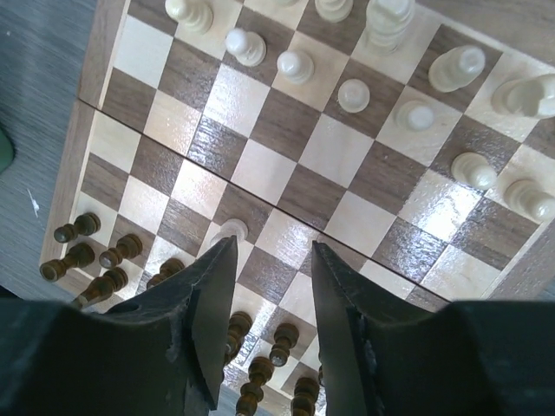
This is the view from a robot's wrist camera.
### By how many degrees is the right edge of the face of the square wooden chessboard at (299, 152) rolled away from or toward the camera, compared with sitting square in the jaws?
14° toward

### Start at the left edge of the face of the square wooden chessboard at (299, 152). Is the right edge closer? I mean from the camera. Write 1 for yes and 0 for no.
1

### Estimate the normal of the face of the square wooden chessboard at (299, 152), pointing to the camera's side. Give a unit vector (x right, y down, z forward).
(-0.24, 0.27, -0.93)

